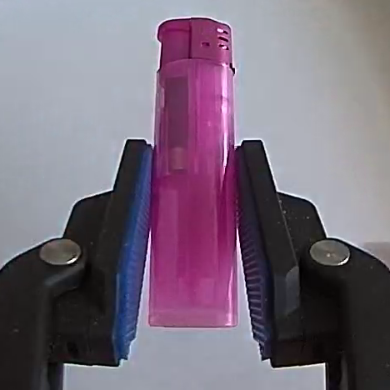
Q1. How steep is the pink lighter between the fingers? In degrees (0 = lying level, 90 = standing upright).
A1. 9 degrees

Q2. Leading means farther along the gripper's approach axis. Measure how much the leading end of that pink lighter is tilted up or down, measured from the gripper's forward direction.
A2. 43 degrees up

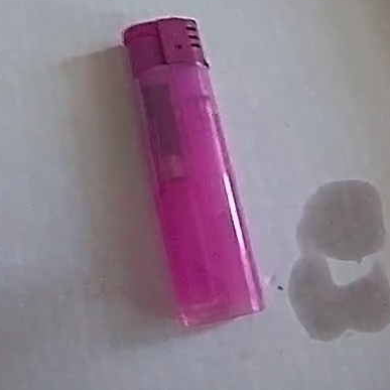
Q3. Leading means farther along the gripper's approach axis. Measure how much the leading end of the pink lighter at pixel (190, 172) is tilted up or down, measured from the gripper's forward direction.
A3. 39 degrees up

